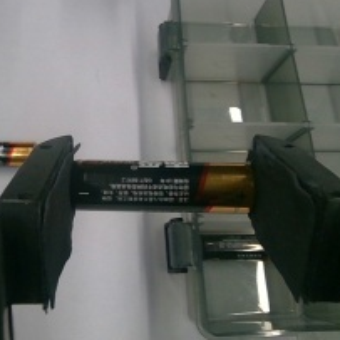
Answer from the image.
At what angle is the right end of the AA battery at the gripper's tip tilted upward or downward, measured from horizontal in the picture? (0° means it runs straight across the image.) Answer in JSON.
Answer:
{"direction": "down", "degrees": 2}
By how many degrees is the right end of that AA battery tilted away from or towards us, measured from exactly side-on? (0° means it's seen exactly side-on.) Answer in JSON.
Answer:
{"direction": "away", "degrees": 3}
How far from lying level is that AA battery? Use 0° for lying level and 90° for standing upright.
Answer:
6°
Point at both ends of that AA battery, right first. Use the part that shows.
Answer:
(253, 190) and (72, 184)
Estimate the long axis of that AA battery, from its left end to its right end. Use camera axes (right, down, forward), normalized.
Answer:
(1.00, 0.03, 0.07)
